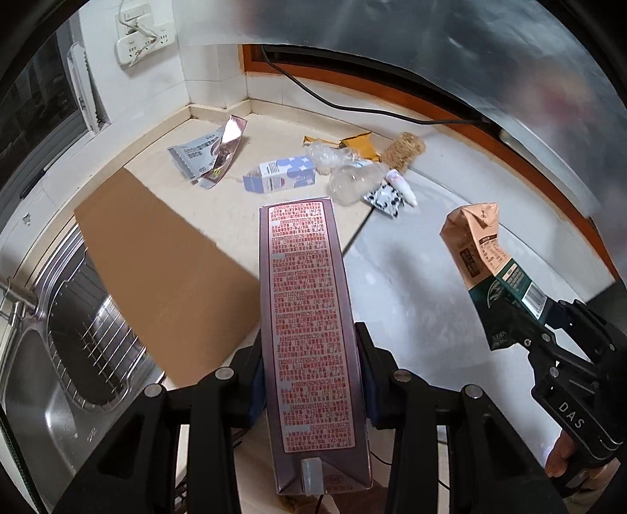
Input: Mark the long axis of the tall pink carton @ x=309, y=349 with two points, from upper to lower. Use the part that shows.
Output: x=293, y=200 and x=327, y=495
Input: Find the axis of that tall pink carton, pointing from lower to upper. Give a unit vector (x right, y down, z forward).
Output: (-0.12, -0.88, 0.46)
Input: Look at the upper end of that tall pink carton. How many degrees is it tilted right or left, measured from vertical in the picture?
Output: 7° left
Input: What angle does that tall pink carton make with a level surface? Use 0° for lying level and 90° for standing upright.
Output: 4°
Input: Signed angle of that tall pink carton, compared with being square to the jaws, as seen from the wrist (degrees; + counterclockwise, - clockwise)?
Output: 8
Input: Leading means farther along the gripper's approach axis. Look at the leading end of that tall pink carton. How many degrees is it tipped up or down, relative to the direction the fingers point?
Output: 50° up
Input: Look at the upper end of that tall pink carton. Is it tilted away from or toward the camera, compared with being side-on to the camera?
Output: away
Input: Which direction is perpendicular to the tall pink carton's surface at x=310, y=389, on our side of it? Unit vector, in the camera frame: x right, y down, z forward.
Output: (-0.05, -0.48, -0.87)
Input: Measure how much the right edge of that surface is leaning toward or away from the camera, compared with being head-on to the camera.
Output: 4° toward
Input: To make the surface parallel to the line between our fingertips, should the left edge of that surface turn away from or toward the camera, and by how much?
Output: turn it 5° toward the camera
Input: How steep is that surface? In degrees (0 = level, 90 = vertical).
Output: 7°
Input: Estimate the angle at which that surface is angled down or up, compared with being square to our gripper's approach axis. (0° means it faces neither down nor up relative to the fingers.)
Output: 41° up
